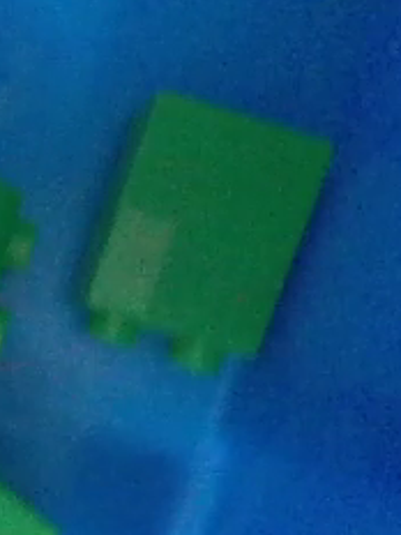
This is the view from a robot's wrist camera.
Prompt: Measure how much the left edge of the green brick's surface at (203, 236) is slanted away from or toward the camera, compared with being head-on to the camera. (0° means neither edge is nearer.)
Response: toward by 18°

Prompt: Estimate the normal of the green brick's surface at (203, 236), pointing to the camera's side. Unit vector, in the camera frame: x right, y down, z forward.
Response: x=0.31, y=-0.05, z=-0.95

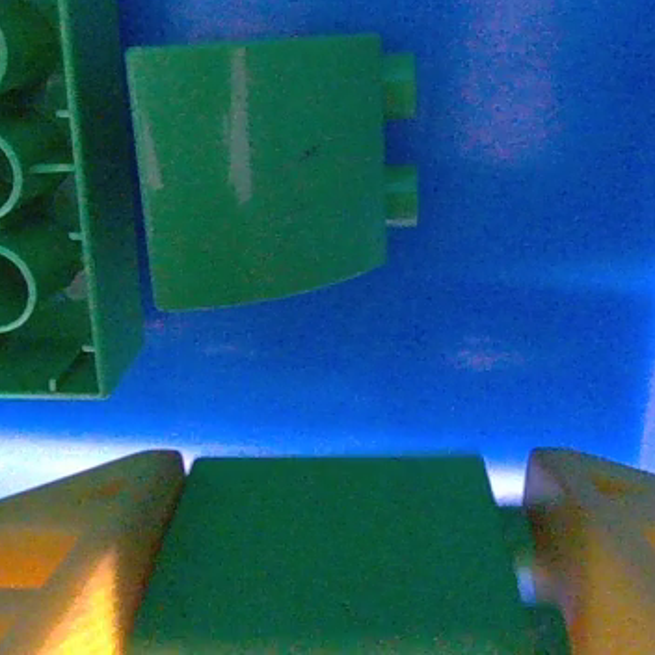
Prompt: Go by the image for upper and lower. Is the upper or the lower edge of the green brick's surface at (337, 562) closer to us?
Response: lower

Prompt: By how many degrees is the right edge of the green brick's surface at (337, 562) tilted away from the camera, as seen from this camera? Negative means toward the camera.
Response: -1

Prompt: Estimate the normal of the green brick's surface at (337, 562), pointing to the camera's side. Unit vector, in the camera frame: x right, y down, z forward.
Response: x=-0.02, y=-0.84, z=-0.54

